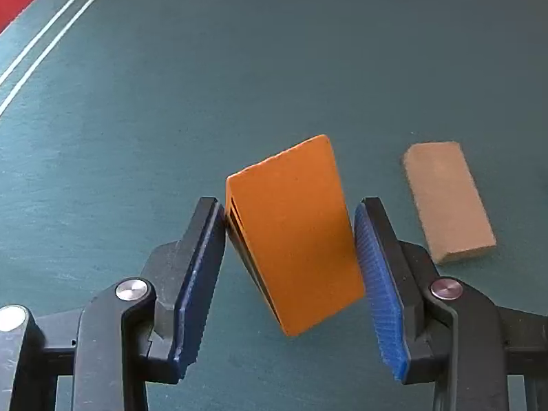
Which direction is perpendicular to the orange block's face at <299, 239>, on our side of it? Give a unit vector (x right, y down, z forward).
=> [0.32, 0.36, -0.88]
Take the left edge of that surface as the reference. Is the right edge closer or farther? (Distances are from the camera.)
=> farther
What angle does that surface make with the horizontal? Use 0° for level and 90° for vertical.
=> 52°
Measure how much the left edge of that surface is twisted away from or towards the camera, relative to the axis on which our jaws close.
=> towards by 21°
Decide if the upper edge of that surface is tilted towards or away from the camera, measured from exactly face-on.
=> towards
